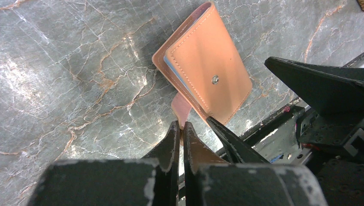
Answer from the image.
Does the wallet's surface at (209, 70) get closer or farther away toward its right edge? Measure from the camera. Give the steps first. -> Normal (right, down, forward): (0.55, 0.20, -0.81)
Result: farther away
